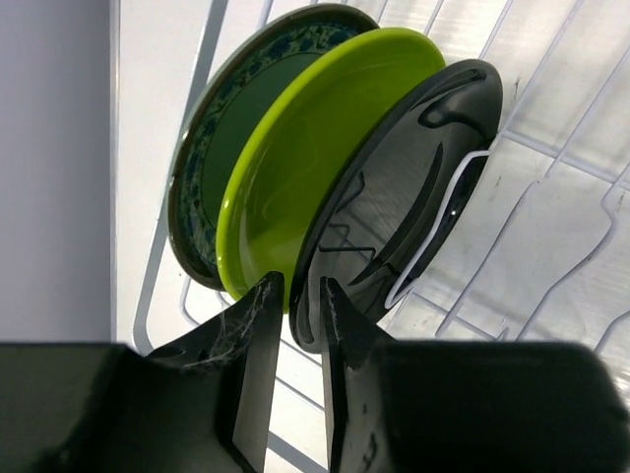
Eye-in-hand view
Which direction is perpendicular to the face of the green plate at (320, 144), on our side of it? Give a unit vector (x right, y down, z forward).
x=0.61, y=0.54, z=-0.58
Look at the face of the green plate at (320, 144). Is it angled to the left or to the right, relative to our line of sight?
Right.
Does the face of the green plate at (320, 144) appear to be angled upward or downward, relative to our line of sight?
Down.
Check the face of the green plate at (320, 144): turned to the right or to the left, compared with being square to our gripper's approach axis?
Right.
